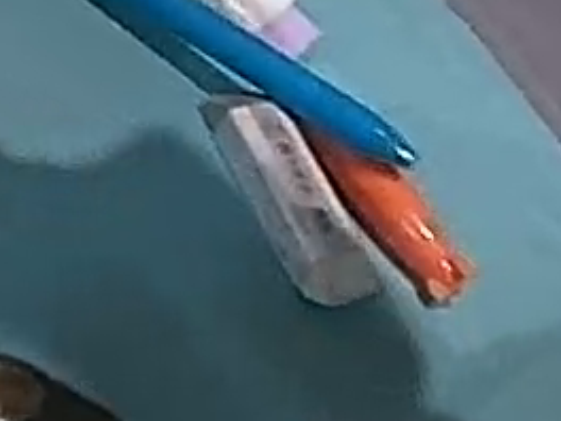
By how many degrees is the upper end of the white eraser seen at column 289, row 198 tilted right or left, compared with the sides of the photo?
left by 34°
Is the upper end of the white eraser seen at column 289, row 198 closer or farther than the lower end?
farther
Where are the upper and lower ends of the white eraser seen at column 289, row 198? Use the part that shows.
column 214, row 88 and column 361, row 308
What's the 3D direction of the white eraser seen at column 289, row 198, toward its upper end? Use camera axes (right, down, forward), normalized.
x=-0.55, y=-0.77, z=0.31
